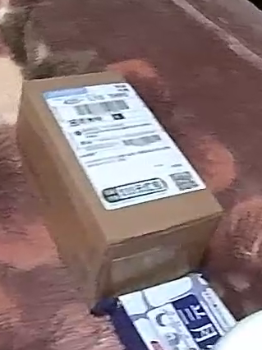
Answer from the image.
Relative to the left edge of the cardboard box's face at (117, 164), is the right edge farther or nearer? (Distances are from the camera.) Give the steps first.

Normal (right, down, forward): [0.18, -0.71, -0.68]
Result: farther

